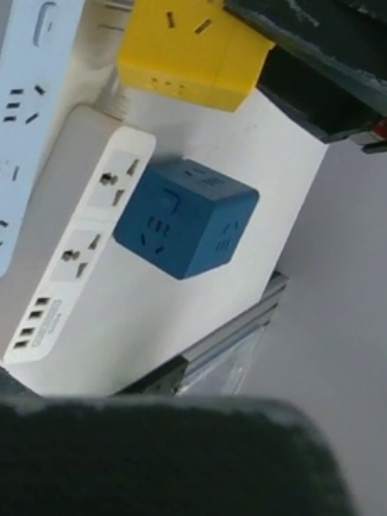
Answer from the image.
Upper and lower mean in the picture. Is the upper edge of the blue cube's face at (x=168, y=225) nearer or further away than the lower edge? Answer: Nearer
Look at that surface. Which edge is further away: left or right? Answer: Left
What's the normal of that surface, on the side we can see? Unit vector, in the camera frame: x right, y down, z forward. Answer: x=-0.48, y=0.18, z=-0.86
